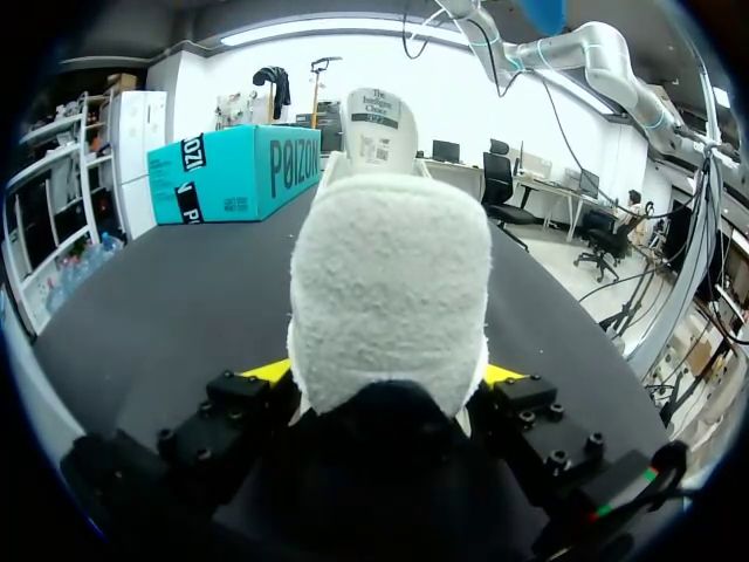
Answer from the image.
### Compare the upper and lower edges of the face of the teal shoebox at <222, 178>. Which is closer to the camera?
the upper edge

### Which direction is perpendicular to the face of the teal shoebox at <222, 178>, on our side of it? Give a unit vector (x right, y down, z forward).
x=-0.01, y=0.54, z=-0.84

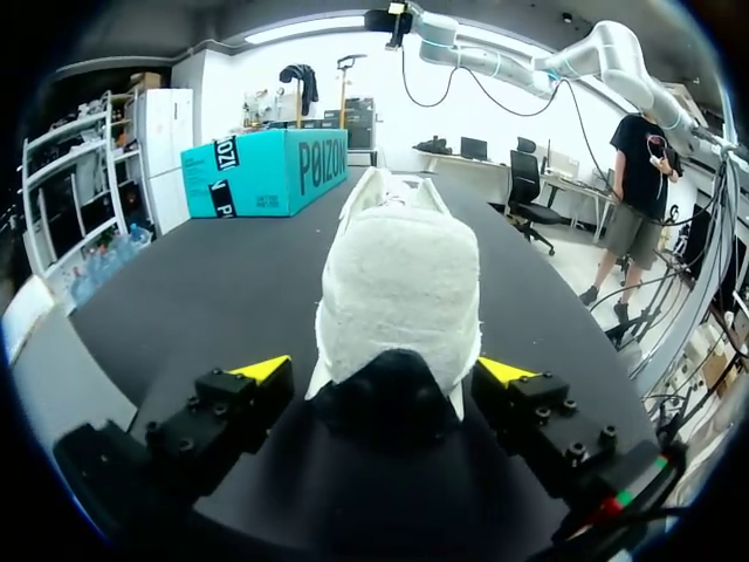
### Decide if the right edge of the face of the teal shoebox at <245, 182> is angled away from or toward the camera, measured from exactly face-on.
toward the camera

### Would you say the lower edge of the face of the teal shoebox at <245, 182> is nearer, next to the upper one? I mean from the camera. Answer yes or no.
no

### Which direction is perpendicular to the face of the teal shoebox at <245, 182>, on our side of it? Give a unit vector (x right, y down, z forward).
x=-0.13, y=0.56, z=-0.82

